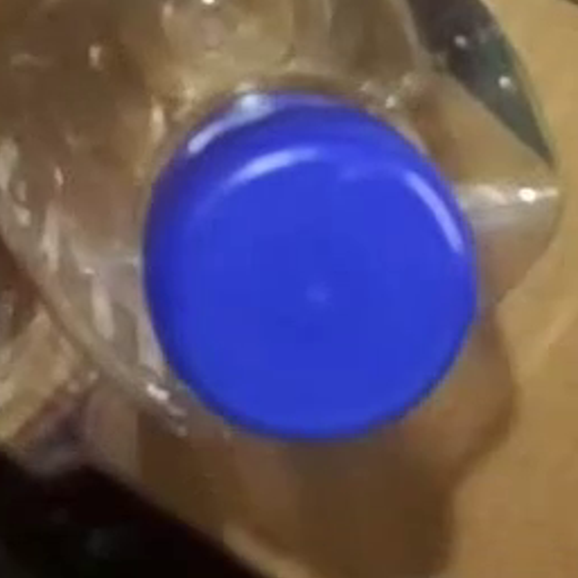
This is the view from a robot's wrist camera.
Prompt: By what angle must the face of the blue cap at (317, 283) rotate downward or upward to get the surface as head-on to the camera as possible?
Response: Turn it up by 21°

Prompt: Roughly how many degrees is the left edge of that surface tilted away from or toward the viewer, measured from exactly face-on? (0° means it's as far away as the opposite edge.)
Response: Toward by 6°

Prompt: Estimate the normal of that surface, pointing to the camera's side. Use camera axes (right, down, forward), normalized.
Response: (0.08, 0.35, -0.93)

